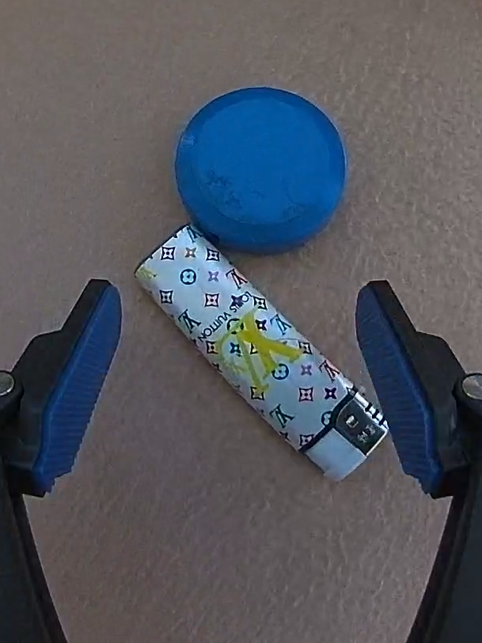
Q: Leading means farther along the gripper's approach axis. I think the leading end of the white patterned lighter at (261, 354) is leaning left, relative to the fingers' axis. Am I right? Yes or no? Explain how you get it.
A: Ends: upper (160, 245); lower (367, 457)
Axis, lower to upper (right, down, forward): x=-0.68, y=-0.73, z=0.08
Fingers: x=-0.01, y=-0.55, z=0.84
Result: yes
